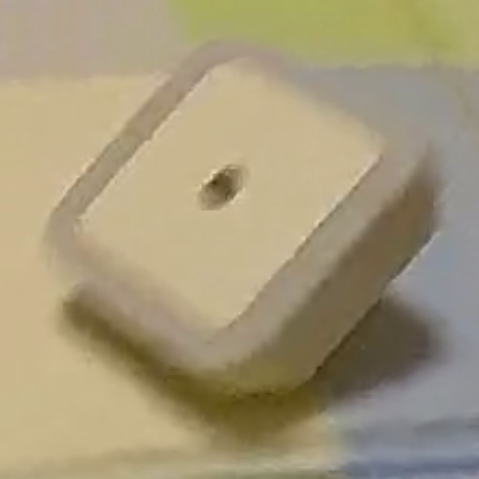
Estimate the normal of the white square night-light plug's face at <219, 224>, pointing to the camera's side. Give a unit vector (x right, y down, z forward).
x=-0.38, y=-0.47, z=-0.80
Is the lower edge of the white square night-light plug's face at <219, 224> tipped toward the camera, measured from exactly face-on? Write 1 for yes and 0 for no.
1
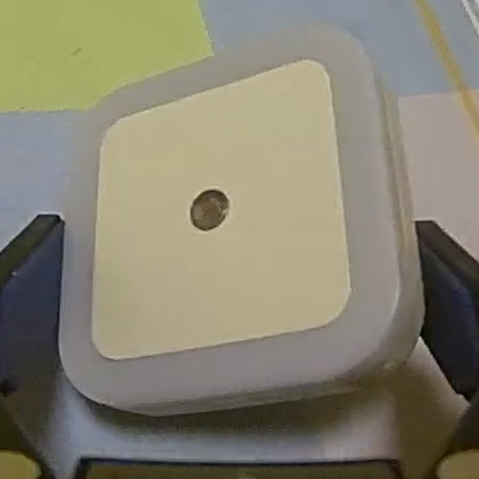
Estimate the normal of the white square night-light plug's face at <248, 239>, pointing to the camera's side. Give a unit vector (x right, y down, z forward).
x=-0.50, y=-0.29, z=-0.82
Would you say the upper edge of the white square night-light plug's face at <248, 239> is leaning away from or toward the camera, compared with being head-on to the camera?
Away
